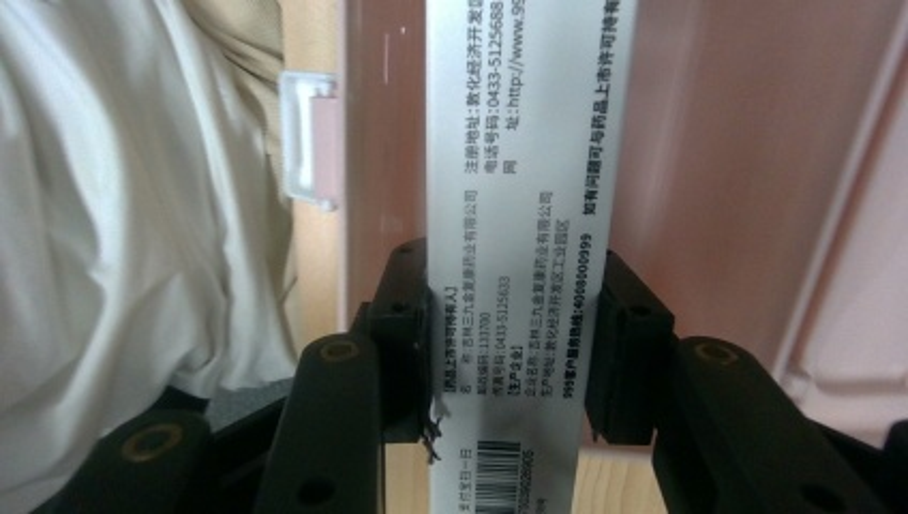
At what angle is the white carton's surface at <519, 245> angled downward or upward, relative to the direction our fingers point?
downward by 2°
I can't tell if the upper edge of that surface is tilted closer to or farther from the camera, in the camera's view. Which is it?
closer to the camera
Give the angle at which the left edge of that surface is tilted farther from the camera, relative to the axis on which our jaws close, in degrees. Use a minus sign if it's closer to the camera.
2
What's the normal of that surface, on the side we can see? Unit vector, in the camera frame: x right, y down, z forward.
(-0.03, 0.32, -0.95)
